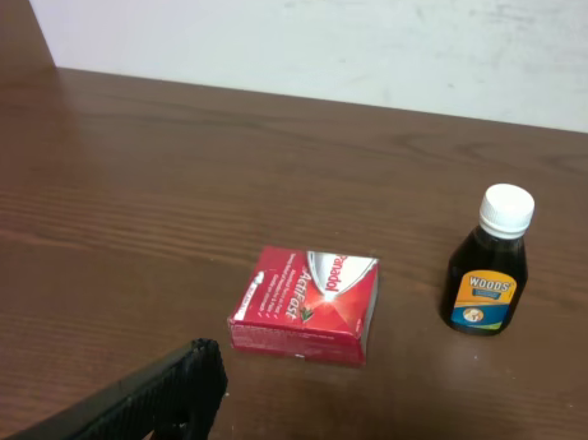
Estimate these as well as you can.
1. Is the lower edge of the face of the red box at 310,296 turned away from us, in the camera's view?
No
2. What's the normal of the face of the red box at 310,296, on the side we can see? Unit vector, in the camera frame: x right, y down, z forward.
[-0.10, -0.75, -0.65]
